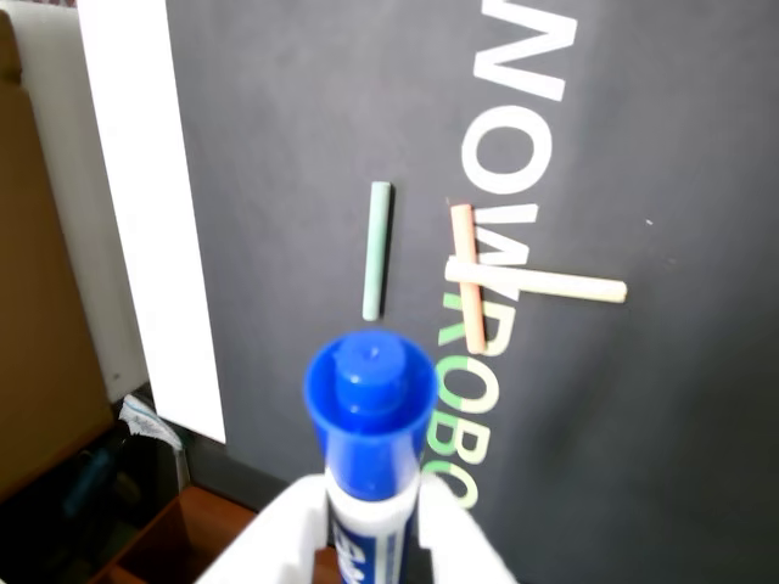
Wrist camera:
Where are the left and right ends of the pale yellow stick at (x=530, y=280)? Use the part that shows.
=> (x=445, y=269) and (x=626, y=293)
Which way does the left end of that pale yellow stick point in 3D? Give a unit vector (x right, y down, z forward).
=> x=-0.94, y=-0.15, z=0.32
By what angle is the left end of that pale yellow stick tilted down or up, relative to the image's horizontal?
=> Up by 7 deg
